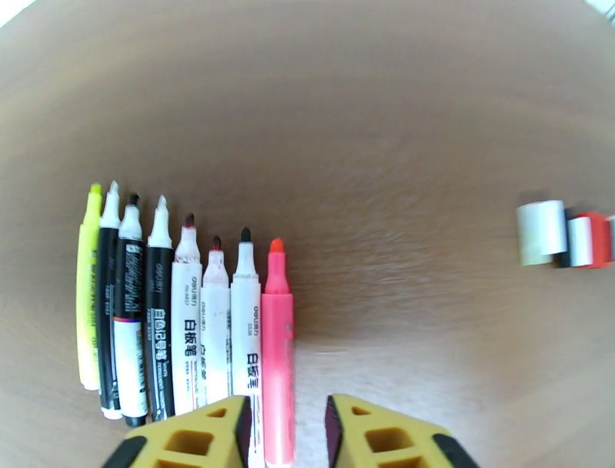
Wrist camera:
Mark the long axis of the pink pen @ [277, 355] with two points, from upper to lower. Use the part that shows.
[276, 238] and [279, 467]
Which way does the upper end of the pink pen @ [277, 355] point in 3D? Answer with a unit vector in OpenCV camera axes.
x=-0.01, y=-0.99, z=0.14
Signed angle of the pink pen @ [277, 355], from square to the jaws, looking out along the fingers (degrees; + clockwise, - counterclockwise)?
-1
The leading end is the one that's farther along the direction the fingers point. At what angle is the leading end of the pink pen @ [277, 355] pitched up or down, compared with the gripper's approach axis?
up by 56°
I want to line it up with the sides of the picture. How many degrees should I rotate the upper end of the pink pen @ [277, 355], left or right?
turn it right by 1°
